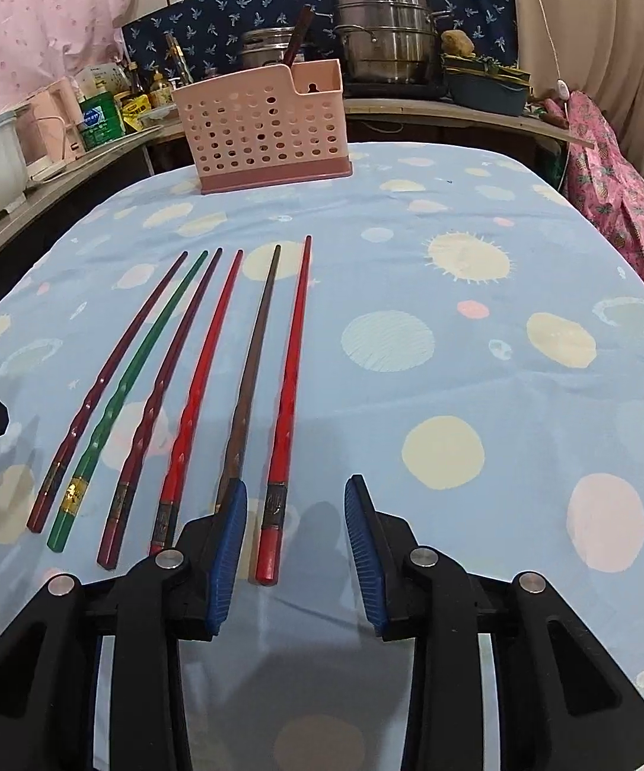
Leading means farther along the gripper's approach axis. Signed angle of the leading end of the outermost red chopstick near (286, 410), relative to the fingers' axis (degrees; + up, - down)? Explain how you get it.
Ends: upper (309, 235); lower (265, 585)
Axis, lower to upper (right, down, forward): (0.04, -0.77, 0.64)
Fingers: (-0.07, -0.22, 0.97)
Result: 38

